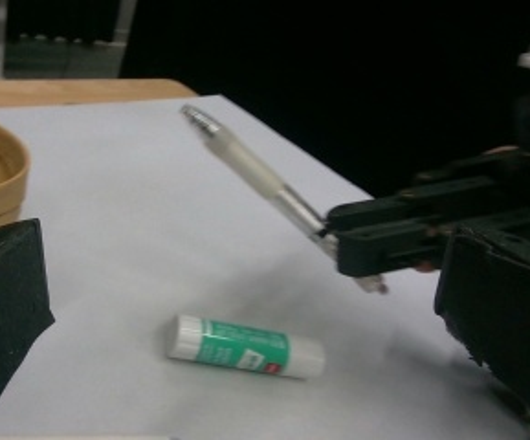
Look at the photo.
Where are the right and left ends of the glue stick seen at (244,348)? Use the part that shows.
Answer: (324,362) and (169,334)
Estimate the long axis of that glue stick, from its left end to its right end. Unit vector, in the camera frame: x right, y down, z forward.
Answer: [0.89, 0.25, 0.37]
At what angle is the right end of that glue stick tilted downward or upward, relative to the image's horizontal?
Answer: Down by 10°.
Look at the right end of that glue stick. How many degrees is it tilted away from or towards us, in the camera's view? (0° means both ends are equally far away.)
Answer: Away by 24°.
